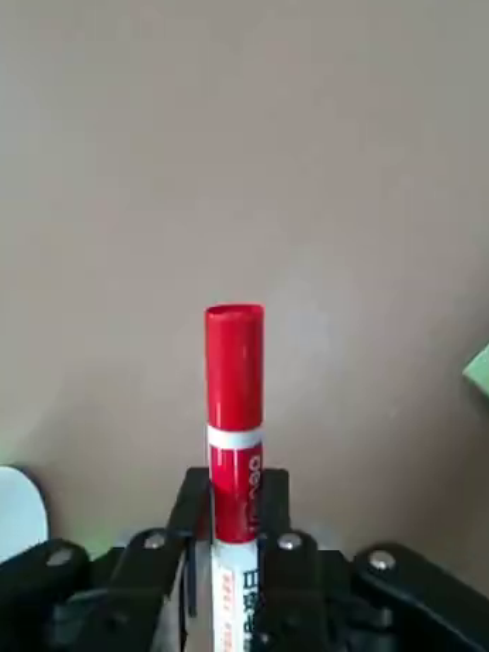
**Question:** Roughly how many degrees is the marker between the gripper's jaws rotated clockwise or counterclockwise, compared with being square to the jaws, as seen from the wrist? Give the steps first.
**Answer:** Ends: lower (232, 651); upper (235, 304)
Axis, upper to lower (right, down, forward): (-0.01, 0.97, 0.25)
Fingers: (0.06, -0.14, 0.99)
Result: 2° CW

